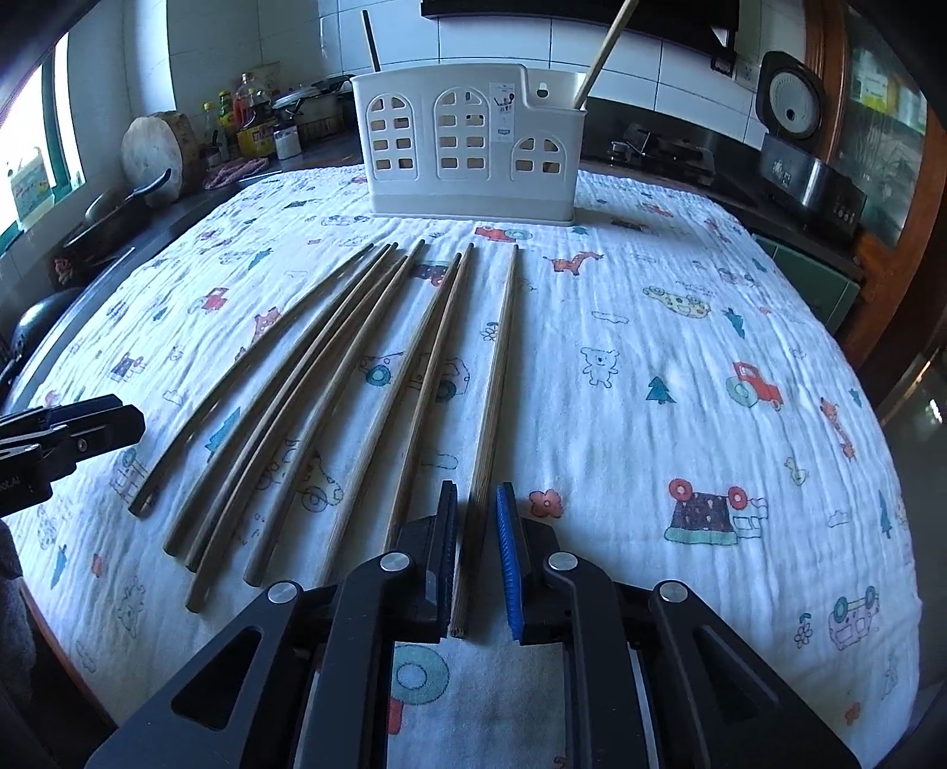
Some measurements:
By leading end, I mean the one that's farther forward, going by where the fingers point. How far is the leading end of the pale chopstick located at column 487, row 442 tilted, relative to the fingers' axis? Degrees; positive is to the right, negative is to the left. 11
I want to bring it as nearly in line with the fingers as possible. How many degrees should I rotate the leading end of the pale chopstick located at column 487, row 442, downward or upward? Turn it down by 37 degrees
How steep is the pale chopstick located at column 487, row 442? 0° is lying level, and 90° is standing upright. 1 degree
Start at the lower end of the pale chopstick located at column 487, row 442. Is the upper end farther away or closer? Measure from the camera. Farther away
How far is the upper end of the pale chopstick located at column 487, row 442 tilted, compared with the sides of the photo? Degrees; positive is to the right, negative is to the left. 9
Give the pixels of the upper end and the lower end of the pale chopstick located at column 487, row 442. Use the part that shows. column 515, row 245 and column 455, row 637
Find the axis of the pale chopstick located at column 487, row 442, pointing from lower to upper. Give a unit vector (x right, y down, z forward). x=0.15, y=-0.74, z=0.65
